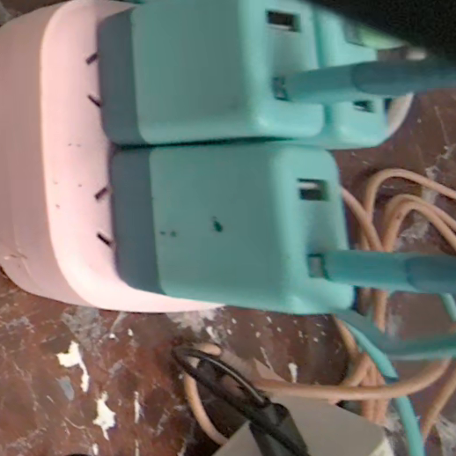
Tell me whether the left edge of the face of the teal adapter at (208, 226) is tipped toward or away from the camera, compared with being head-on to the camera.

away

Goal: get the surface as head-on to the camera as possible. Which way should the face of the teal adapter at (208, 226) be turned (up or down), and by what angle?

turn it up by 1 deg

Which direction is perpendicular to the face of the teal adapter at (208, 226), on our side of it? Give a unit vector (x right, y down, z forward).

x=-0.50, y=0.02, z=-0.87

